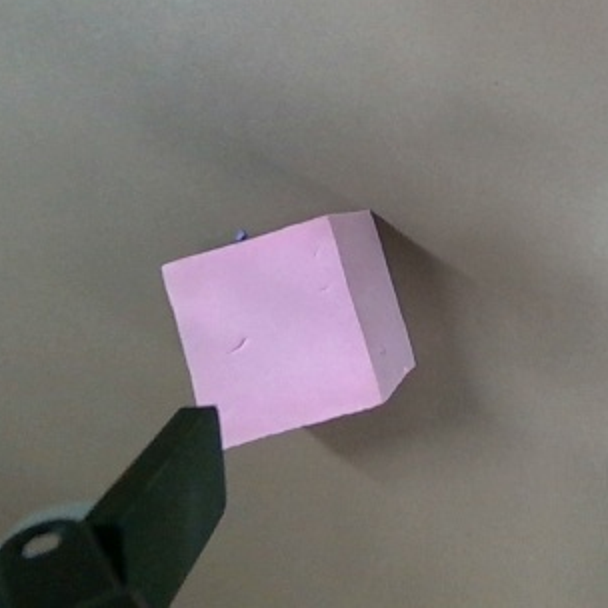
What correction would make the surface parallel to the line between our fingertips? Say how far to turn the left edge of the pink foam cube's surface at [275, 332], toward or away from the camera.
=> turn it toward the camera by 4°
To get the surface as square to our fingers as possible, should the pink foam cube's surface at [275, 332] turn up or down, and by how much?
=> turn it down by 13°
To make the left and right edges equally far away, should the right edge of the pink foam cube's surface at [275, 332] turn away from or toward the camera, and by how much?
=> turn it away from the camera by 20°
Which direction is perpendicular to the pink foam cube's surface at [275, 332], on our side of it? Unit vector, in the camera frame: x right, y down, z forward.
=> (-0.31, 0.10, -0.95)
